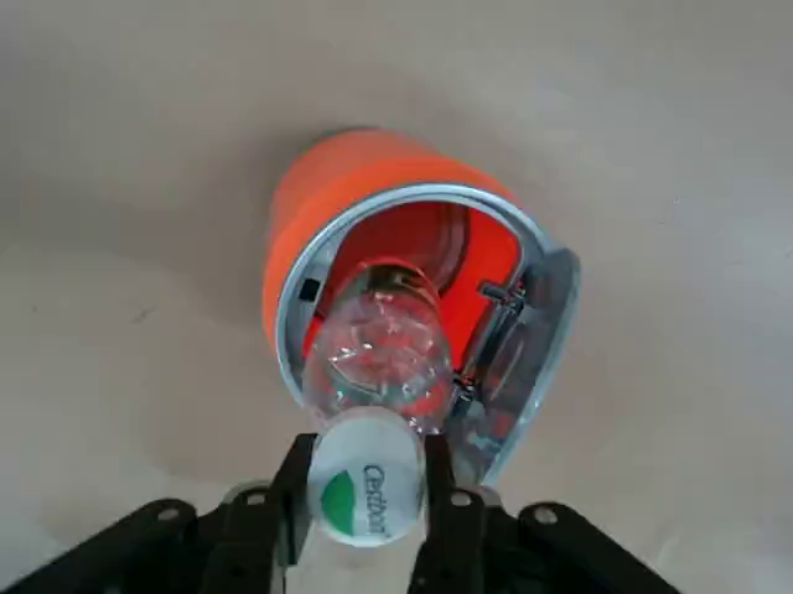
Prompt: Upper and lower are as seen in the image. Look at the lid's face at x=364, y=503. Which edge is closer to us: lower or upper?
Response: upper

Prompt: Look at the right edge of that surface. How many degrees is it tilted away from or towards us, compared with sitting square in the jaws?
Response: 6° away

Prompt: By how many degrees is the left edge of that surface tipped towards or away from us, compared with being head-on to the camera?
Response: 2° towards

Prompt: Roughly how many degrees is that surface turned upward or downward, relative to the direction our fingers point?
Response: 5° down

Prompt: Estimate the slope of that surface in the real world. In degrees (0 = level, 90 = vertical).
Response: 12°

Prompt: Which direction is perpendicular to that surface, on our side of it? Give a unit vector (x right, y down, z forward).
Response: [0.08, 0.20, -0.98]

